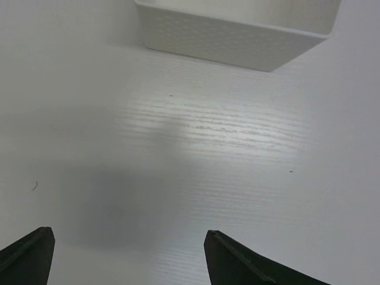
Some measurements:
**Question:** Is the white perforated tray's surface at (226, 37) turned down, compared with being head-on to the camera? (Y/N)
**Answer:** Y

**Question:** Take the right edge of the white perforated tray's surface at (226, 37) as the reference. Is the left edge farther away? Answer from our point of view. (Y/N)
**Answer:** Y

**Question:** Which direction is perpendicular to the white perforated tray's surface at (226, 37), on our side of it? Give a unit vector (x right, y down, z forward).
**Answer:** (-0.22, 0.98, 0.00)

